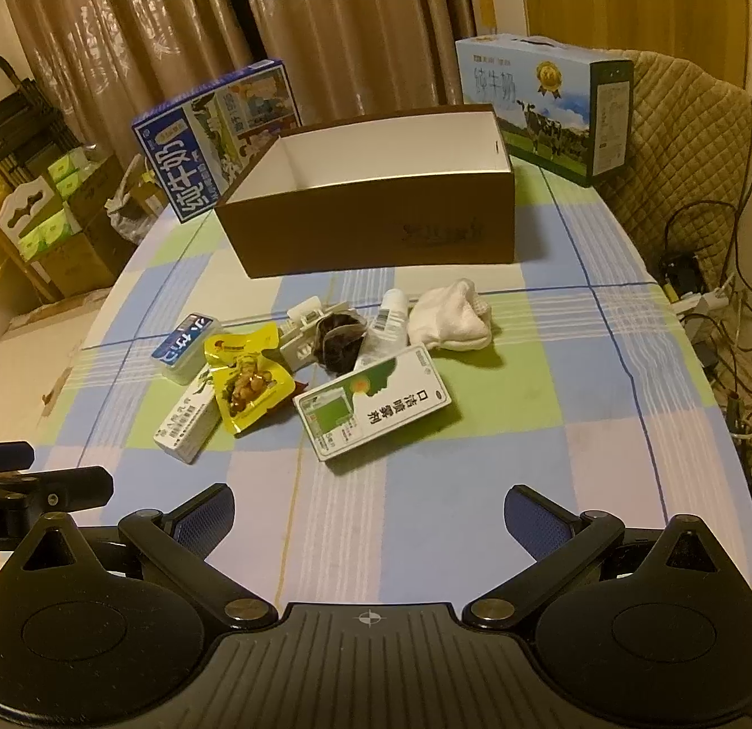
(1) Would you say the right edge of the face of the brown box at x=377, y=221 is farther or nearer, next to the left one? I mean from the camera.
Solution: nearer
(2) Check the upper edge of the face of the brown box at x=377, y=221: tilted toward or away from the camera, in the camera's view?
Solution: toward
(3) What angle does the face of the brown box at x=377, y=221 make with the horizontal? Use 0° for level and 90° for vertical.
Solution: 89 degrees
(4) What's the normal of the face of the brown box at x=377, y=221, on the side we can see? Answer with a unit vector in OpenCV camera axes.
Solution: [-0.14, 0.80, -0.58]
